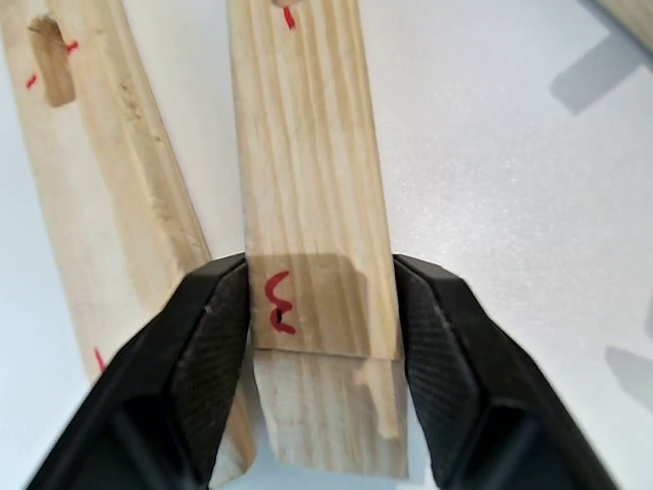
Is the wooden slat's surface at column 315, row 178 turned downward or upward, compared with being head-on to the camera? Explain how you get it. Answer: Normal (right, down, forward): x=-0.15, y=-0.11, z=-0.98
Result: Upward.
